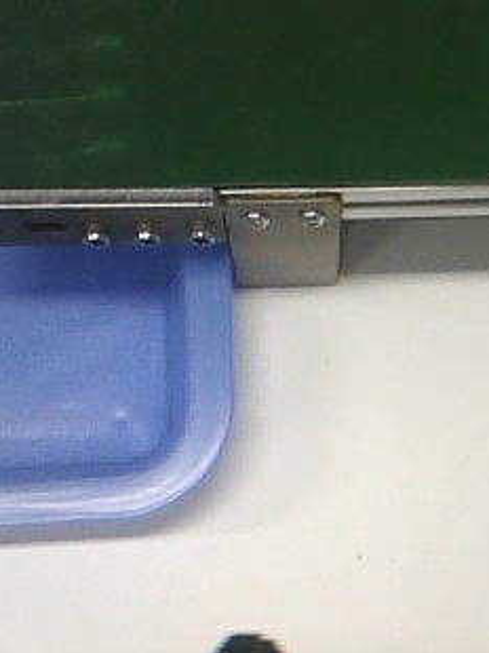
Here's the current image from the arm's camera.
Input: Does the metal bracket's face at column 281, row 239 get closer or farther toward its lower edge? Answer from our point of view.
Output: Farther.
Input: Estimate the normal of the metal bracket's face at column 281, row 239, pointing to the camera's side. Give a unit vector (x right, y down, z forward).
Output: x=0.05, y=0.95, z=-0.31
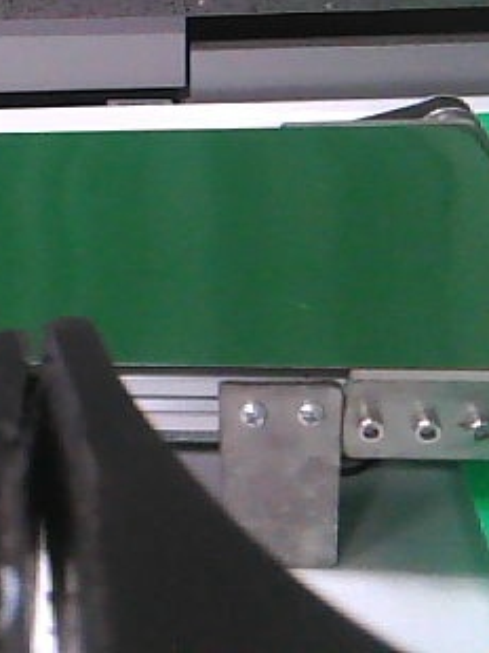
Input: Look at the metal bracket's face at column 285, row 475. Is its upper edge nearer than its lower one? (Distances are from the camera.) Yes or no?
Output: Yes.
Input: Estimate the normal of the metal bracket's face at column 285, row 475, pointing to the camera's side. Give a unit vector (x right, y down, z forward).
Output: x=0.07, y=0.59, z=-0.80
